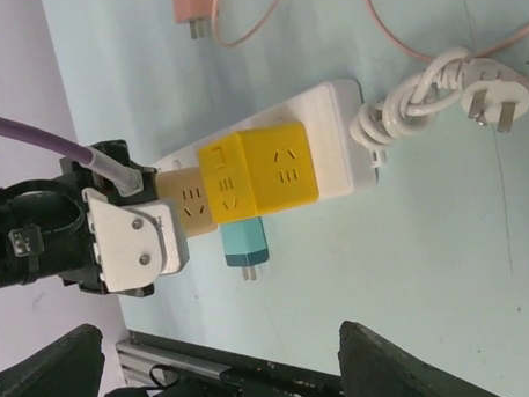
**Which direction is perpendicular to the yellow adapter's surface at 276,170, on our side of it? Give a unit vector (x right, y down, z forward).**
[0.56, -0.15, -0.81]

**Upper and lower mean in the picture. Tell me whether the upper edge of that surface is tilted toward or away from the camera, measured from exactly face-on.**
Away

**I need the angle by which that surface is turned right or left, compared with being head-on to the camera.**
Right by 36°

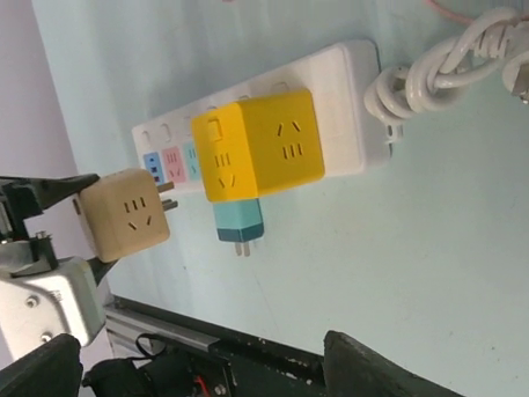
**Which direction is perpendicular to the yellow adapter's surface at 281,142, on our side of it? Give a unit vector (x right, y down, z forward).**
[0.60, -0.05, -0.80]

